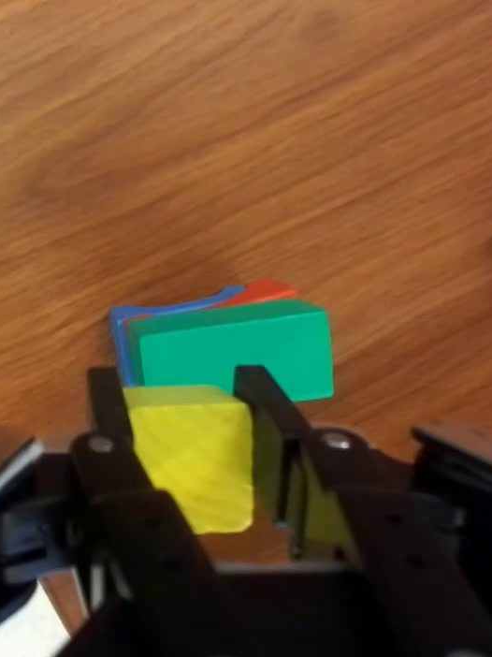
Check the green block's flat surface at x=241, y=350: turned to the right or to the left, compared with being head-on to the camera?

right

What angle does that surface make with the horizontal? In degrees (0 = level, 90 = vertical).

1°

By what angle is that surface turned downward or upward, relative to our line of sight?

down by 12°

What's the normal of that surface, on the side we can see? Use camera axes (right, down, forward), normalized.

x=0.26, y=0.18, z=-0.95

